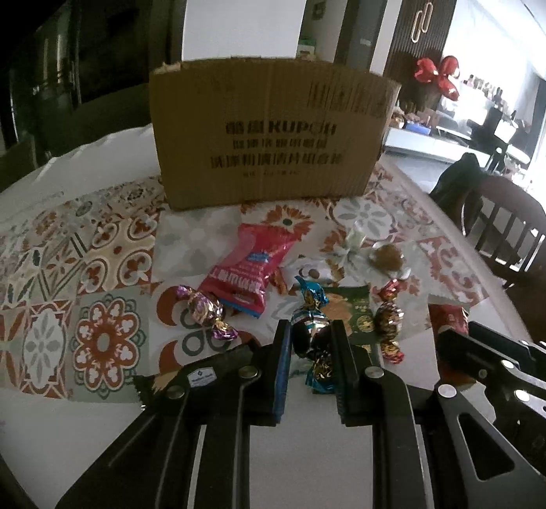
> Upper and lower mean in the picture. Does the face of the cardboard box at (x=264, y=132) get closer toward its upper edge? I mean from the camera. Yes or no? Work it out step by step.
Normal (right, down, forward): x=0.18, y=0.76, z=-0.62
Result: yes
